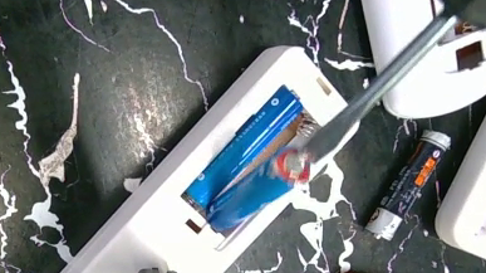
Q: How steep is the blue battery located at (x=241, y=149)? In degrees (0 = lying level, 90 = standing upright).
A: 4°
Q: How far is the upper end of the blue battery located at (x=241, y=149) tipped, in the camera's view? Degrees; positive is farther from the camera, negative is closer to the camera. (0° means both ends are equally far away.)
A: 5
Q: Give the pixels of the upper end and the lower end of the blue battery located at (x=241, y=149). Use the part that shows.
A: (x=294, y=94) and (x=192, y=201)
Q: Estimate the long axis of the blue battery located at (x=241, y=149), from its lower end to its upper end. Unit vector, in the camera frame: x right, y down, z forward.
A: [0.68, -0.72, 0.11]
